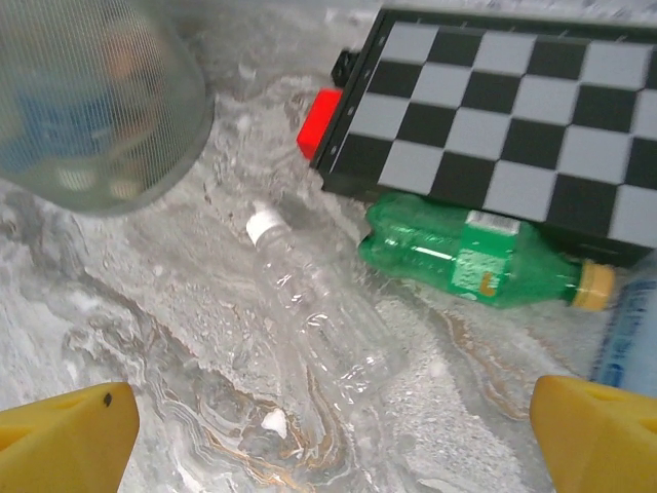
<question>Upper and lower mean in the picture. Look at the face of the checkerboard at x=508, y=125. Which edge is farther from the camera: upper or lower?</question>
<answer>The upper edge</answer>
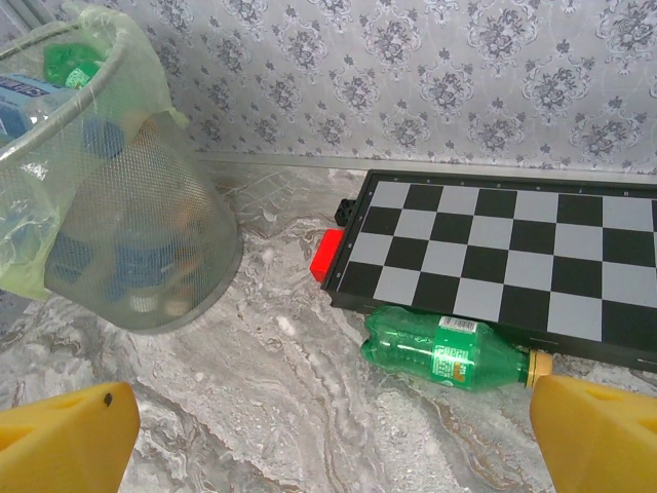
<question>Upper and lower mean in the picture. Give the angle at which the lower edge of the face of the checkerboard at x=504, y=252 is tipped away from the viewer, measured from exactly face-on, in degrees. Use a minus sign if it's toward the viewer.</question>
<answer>-35</answer>
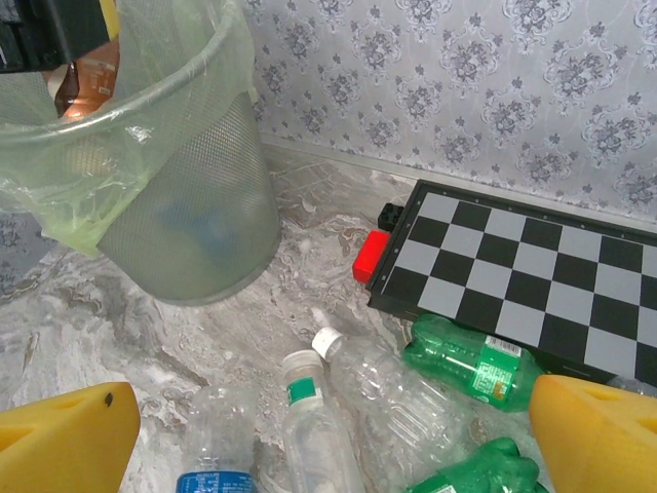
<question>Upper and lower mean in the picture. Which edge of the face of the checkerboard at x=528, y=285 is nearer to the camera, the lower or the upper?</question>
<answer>The lower edge</answer>
